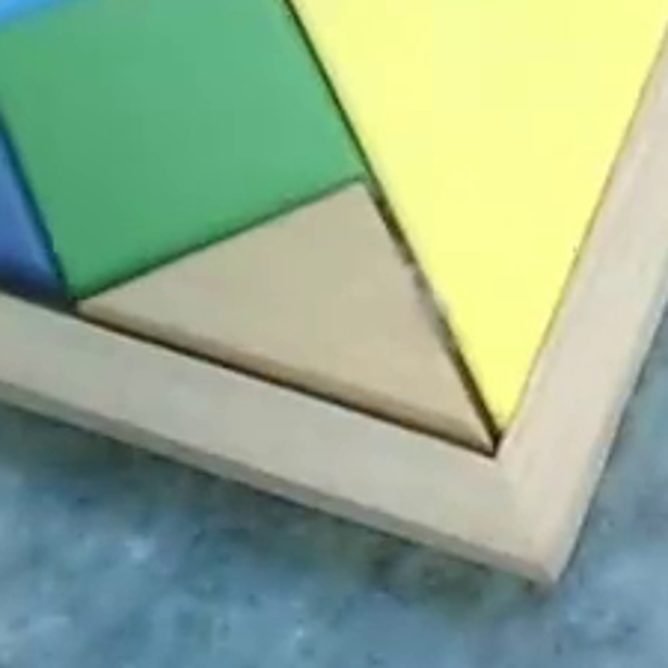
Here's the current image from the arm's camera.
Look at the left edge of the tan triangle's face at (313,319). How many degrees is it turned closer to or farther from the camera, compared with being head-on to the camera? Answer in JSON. {"direction": "farther", "degrees": 14}
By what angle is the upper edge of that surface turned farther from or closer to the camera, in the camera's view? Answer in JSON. {"direction": "farther", "degrees": 22}
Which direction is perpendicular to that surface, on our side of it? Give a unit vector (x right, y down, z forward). x=-0.21, y=-0.36, z=-0.91
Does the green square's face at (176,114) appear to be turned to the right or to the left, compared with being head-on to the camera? Left
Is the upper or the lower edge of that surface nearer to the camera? Lower
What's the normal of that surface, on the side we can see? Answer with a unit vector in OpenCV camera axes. x=-0.23, y=-0.41, z=-0.88
